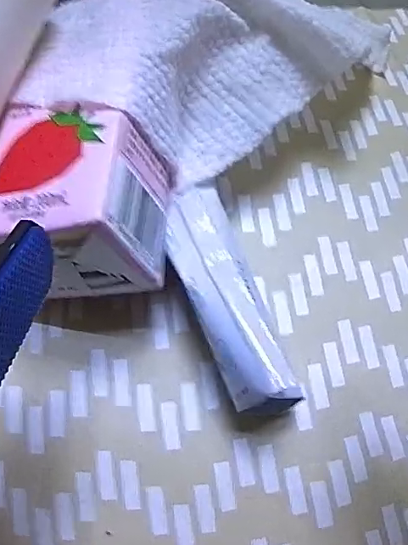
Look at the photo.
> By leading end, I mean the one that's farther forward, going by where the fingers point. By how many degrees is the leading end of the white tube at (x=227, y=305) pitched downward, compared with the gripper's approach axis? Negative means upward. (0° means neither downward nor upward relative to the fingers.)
-28
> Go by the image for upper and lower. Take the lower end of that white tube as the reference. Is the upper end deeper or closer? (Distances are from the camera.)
deeper
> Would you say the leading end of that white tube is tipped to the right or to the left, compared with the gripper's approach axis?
to the left
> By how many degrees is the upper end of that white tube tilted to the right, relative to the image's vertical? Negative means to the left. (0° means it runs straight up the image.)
-20
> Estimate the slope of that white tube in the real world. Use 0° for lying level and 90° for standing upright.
5°
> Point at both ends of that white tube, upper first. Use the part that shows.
(x=186, y=190) and (x=270, y=418)
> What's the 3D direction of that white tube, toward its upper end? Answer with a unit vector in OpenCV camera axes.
x=-0.28, y=-0.85, z=0.45
